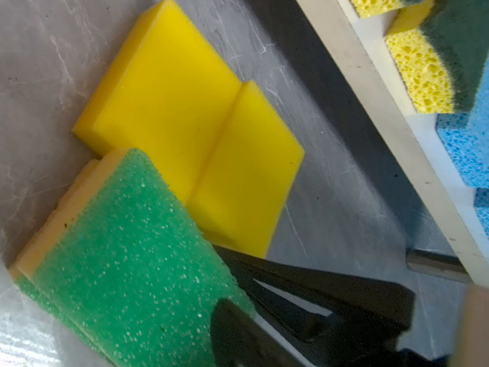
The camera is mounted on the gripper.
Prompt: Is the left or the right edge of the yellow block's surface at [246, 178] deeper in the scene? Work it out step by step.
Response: Normal (right, down, forward): x=0.79, y=0.06, z=-0.61
Result: the right edge

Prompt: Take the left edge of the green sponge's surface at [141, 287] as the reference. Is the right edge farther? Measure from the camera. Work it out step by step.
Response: Normal (right, down, forward): x=0.81, y=0.06, z=-0.59
Result: yes

